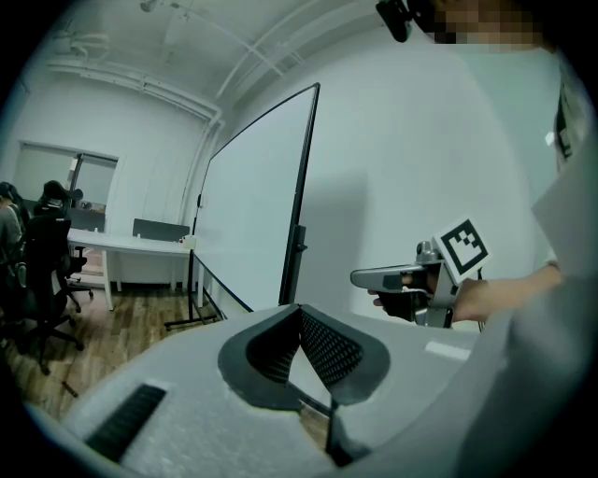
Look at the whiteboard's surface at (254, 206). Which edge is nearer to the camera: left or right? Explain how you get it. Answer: Normal (right, down, forward): (-0.62, -0.10, -0.78)
Result: right
